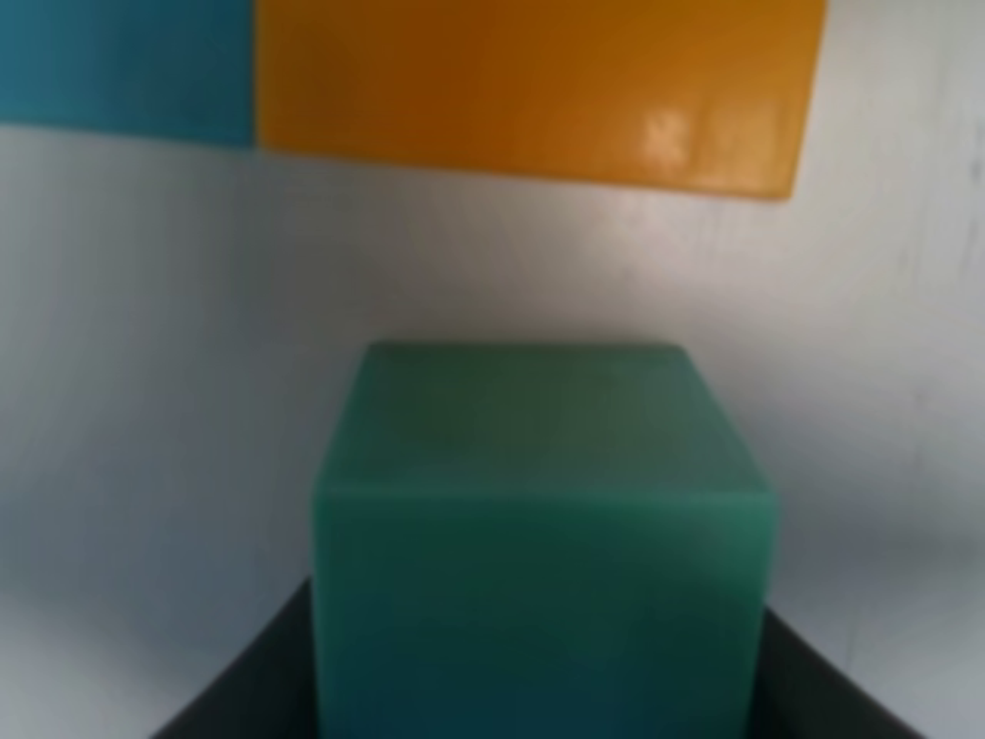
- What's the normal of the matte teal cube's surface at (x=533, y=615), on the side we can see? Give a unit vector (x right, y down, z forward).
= x=0.04, y=0.32, z=-0.95
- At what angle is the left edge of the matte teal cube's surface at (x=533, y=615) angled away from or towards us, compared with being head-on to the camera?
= Towards by 5°
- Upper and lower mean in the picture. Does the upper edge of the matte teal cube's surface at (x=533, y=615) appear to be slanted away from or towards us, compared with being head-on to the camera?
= Towards
